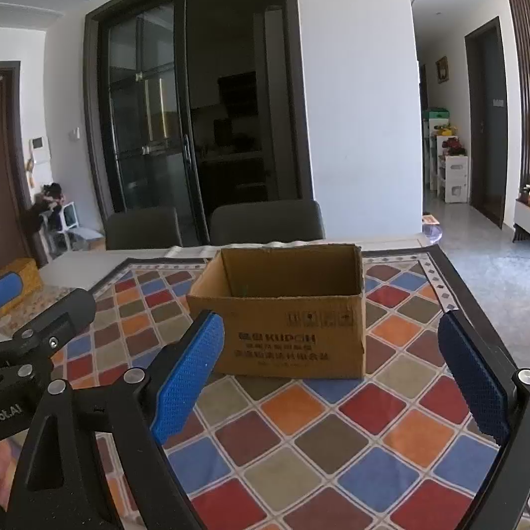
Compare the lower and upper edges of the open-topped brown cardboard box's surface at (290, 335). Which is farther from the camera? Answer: lower
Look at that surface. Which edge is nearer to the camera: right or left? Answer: right
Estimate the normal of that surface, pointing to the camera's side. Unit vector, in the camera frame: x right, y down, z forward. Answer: [-0.24, 0.49, -0.84]
